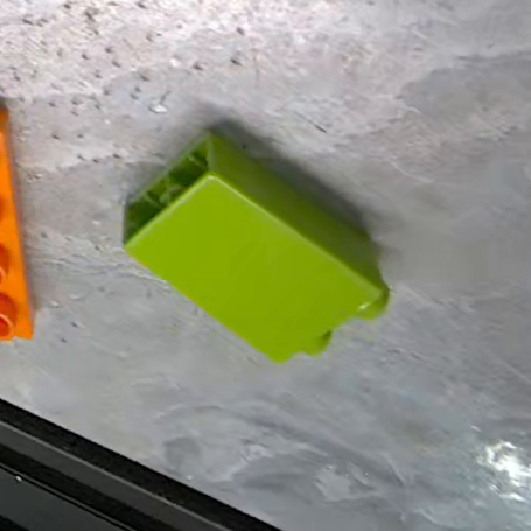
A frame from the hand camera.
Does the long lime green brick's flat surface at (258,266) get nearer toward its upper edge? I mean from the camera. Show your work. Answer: Normal (right, down, forward): x=0.03, y=0.66, z=-0.75
Result: yes
